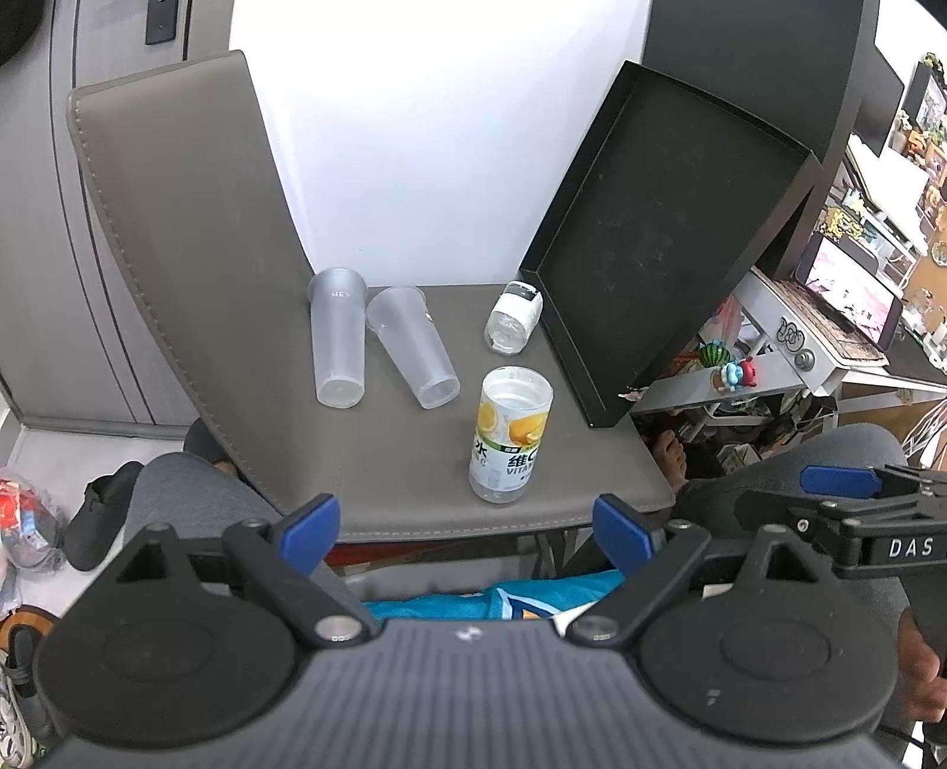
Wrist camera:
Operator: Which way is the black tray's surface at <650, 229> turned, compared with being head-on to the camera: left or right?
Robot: Left.
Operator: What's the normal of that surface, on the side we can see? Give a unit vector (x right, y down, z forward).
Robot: [-0.91, -0.08, -0.40]
